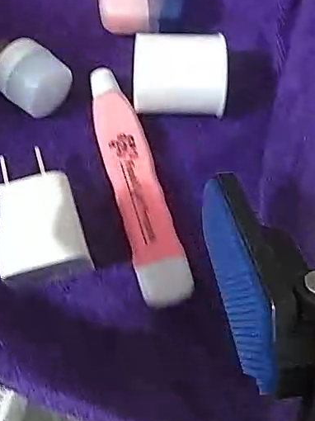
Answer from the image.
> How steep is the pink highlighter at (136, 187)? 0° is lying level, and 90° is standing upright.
1 degree.
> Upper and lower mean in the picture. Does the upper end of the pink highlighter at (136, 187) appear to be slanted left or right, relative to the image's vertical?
Left.
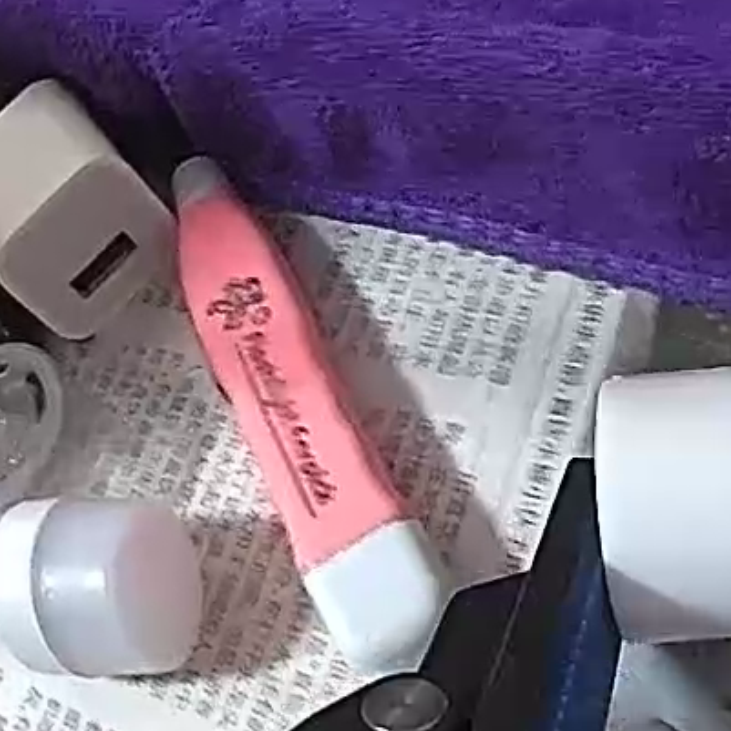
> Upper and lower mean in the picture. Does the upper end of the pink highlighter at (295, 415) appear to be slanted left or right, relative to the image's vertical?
Left.
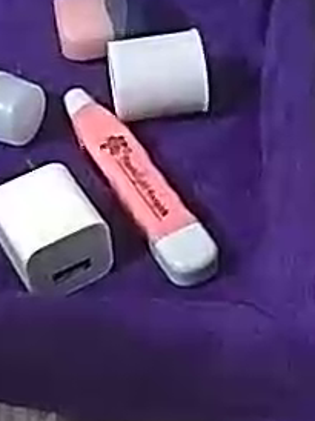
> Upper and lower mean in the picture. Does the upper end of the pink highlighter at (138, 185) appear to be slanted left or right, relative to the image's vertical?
Left.
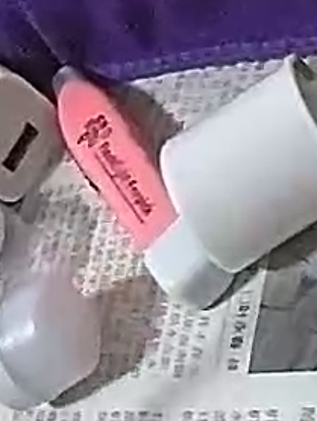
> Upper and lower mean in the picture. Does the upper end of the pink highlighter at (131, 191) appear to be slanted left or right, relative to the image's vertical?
Left.
